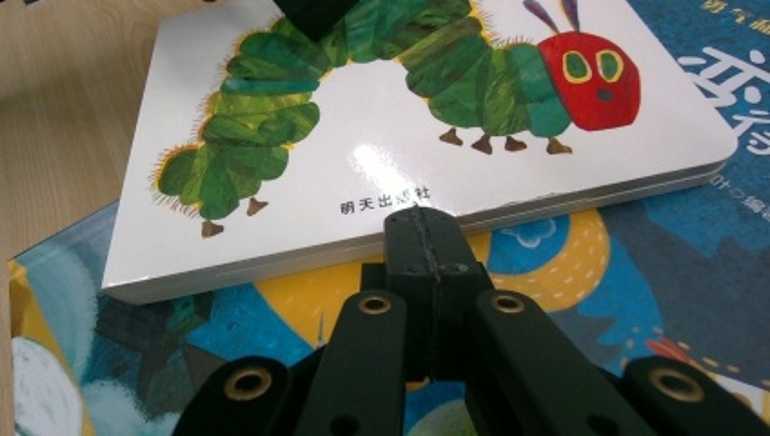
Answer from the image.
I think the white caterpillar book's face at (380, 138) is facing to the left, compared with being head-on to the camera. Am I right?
Yes.
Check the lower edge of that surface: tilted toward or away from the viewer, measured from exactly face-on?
Toward the viewer.
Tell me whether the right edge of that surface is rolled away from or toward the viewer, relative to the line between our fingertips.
Toward the viewer.
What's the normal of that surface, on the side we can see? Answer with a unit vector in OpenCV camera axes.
[-0.14, -0.47, -0.87]
